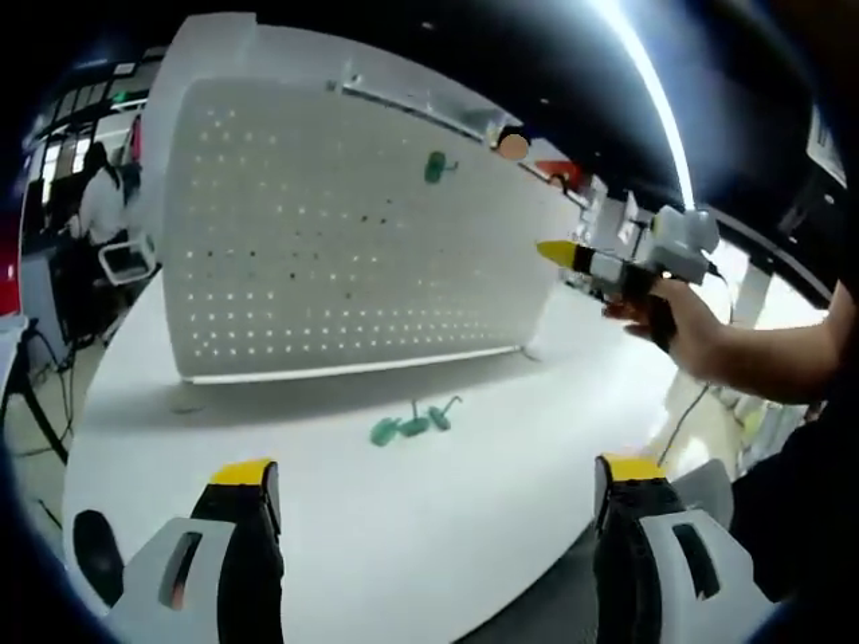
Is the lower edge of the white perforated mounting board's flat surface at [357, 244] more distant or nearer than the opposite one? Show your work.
Normal (right, down, forward): [0.52, 0.48, -0.70]
Result: More distant.

